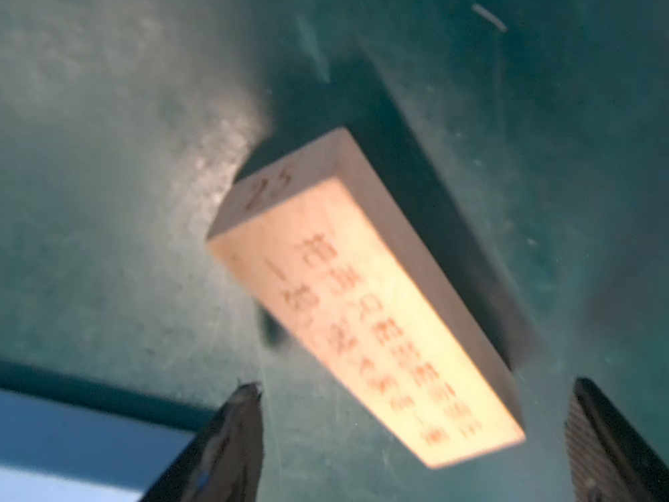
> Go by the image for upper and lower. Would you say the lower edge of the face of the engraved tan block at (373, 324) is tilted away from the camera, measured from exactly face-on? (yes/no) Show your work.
Normal (right, down, forward): [-0.13, 0.69, -0.71]
Result: yes
